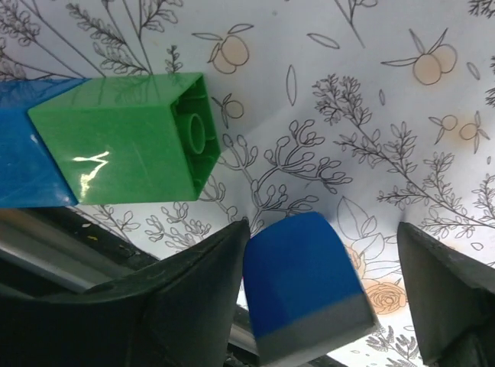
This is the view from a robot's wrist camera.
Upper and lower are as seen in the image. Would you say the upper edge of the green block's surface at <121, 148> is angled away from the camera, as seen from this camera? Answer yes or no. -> No
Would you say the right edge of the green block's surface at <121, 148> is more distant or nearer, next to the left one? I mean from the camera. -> Nearer
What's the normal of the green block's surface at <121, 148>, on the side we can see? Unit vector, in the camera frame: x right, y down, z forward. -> (-0.17, 0.53, -0.83)
